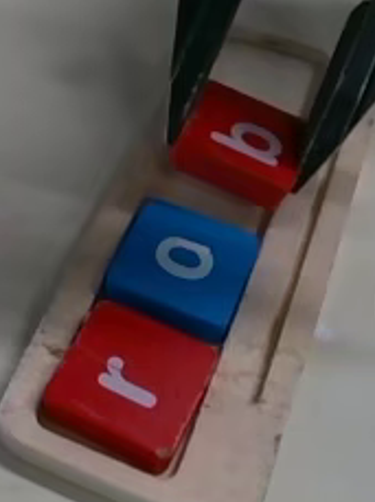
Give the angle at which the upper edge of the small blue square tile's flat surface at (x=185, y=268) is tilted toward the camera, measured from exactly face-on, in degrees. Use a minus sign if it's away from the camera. -38
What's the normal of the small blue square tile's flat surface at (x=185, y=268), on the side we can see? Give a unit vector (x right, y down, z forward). (0.17, -0.62, -0.77)
